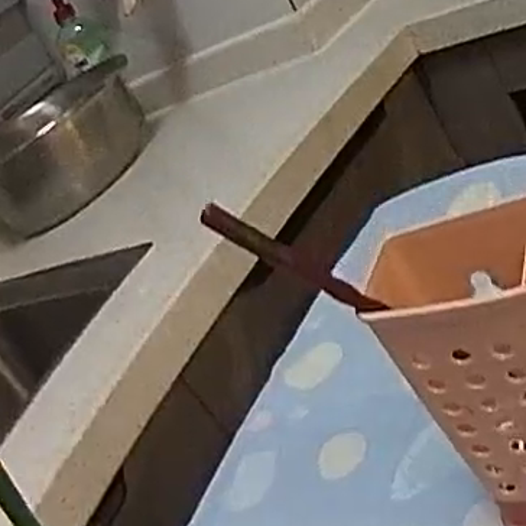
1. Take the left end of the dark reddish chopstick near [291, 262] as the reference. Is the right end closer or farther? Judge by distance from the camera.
Farther.
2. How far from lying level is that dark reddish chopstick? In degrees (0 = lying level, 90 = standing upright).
64°.
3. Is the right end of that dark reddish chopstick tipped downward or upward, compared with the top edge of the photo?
Down.
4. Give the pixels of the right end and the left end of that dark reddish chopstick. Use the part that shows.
[383, 313] and [202, 209]
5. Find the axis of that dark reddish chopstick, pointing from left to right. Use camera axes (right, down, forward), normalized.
[0.84, 0.45, 0.30]
